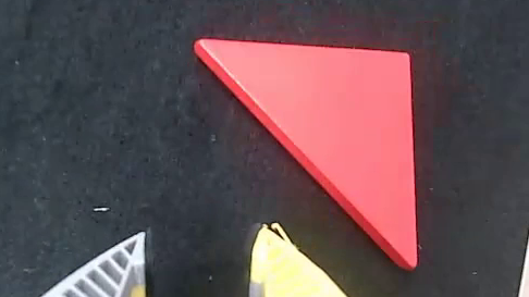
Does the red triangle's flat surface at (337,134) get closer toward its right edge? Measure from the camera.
Nope

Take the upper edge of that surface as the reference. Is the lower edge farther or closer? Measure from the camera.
Closer

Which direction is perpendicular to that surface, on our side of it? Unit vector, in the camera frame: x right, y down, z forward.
x=0.27, y=-0.18, z=-0.95

